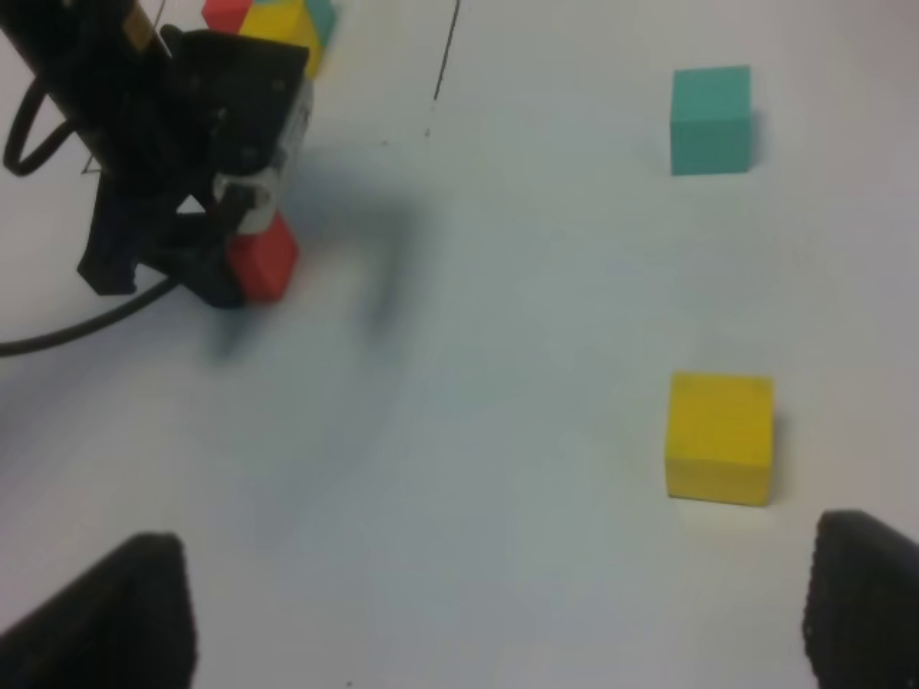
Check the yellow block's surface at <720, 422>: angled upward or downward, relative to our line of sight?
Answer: Up
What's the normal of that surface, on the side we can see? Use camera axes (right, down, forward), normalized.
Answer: [-0.22, -0.57, -0.79]
